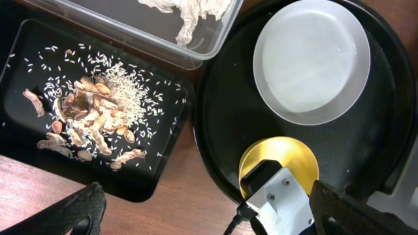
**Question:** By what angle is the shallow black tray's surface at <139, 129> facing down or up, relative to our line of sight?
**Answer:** Down by 9°.

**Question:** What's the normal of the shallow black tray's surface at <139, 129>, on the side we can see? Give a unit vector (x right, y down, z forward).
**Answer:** x=0.10, y=0.10, z=-0.99

